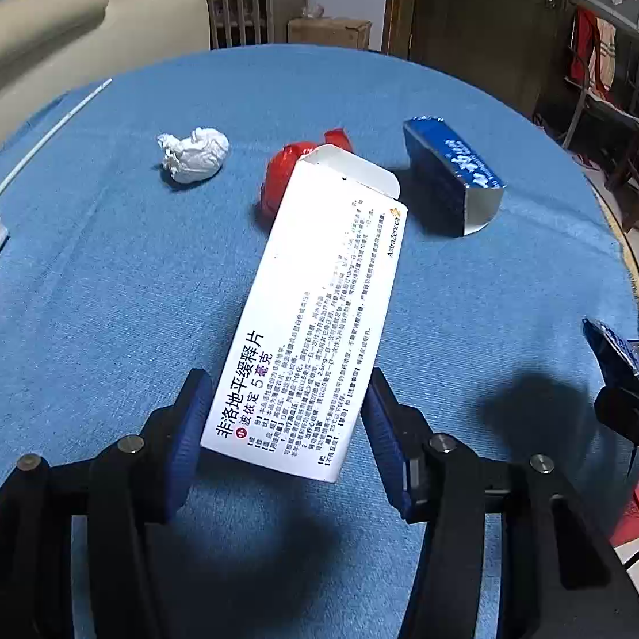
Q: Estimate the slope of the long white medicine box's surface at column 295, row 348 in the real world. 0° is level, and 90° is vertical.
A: 22°
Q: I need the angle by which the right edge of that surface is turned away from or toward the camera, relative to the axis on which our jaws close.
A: away from the camera by 3°
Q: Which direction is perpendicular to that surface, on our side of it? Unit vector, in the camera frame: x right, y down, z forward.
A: (0.18, -0.18, -0.97)
